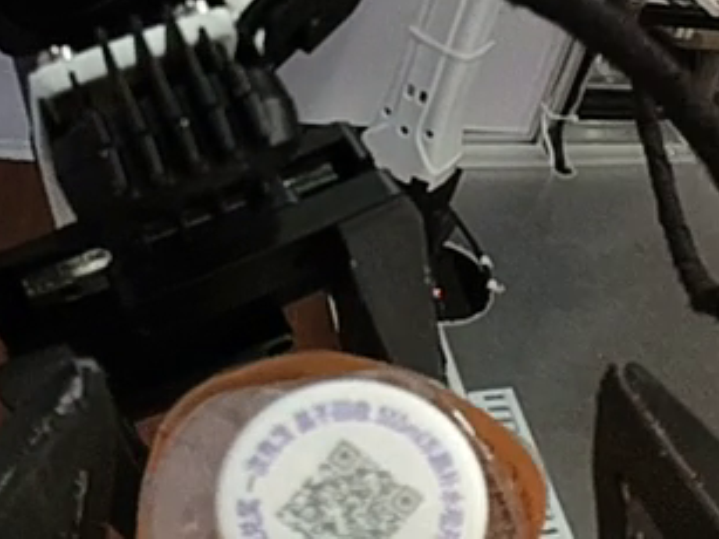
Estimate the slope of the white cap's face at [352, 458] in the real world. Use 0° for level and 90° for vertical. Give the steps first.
Normal (right, down, forward): (0.14, -0.28, -0.95)
Up: (0.19, -0.67, -0.72)
Result: 26°
